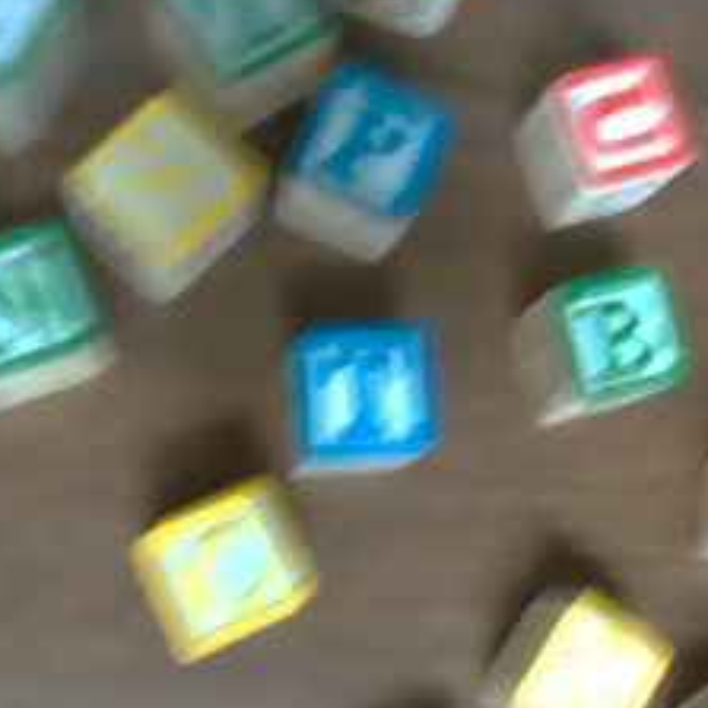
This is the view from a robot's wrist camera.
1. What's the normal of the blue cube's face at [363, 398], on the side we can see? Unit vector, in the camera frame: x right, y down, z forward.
[0.16, -0.21, -0.96]
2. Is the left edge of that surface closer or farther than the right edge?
closer
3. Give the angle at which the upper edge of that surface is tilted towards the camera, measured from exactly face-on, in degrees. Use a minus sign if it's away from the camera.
-10
